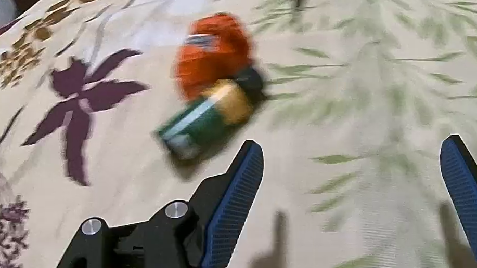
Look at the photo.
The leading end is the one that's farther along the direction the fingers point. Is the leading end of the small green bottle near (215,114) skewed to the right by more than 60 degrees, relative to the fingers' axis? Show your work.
Ends: right (263,78); left (168,151)
Axis, left to right (right, down, forward): [0.76, -0.62, 0.21]
Fingers: [0.31, -0.46, 0.83]
Result: no
